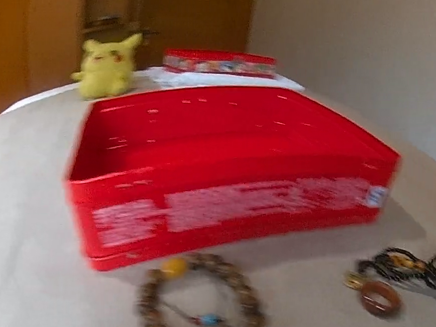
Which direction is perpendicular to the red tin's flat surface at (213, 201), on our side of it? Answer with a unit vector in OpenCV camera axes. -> x=0.29, y=0.38, z=-0.88
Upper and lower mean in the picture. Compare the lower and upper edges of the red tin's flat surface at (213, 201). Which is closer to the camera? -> upper
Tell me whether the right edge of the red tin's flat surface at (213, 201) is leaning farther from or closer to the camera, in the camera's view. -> farther
